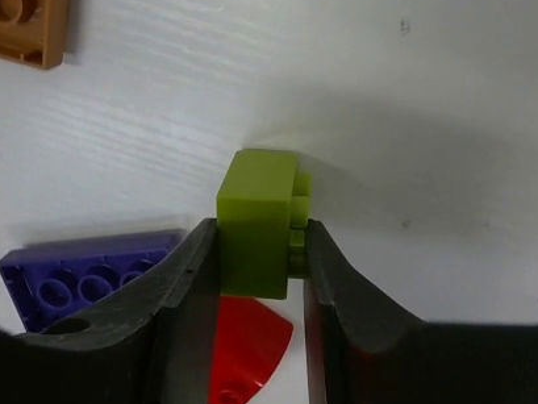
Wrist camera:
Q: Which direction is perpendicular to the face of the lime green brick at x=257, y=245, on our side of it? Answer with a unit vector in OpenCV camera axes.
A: (-0.09, 0.44, -0.89)
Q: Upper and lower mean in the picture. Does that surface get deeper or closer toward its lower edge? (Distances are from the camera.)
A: Deeper.
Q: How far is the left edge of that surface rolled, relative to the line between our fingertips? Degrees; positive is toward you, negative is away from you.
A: -3
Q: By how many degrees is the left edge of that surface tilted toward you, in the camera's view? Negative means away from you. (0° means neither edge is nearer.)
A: -7
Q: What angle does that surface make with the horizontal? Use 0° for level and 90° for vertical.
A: 3 degrees.
